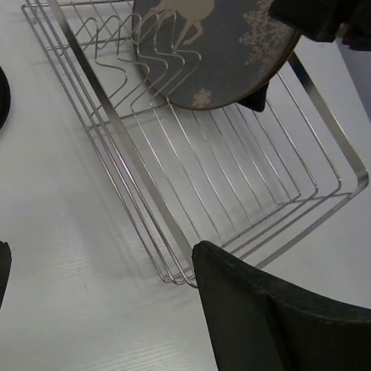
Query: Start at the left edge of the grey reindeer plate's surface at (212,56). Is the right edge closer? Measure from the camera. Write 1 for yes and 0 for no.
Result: 1
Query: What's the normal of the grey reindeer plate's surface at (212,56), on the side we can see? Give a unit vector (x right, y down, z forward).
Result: (-0.46, 0.13, -0.88)
